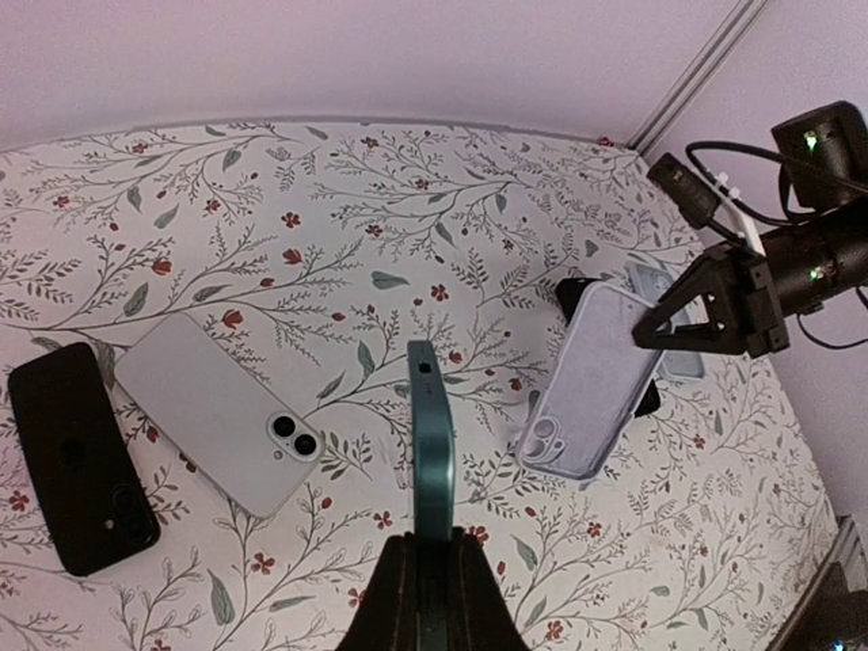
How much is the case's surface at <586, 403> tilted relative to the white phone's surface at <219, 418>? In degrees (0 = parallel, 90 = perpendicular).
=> 46°
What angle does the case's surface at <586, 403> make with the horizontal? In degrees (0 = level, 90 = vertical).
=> 47°
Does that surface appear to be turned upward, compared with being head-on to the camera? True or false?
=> false
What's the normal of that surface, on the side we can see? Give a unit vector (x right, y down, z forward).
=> x=0.04, y=0.23, z=-0.97
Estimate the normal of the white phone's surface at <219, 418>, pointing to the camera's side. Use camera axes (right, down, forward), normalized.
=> x=0.34, y=-0.48, z=-0.81
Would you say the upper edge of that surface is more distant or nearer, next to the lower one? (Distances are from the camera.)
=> more distant
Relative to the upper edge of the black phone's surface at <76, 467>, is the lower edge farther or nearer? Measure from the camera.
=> nearer
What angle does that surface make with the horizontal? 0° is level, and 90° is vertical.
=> 0°
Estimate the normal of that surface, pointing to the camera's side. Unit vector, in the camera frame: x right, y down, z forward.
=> x=0.35, y=-0.48, z=-0.80
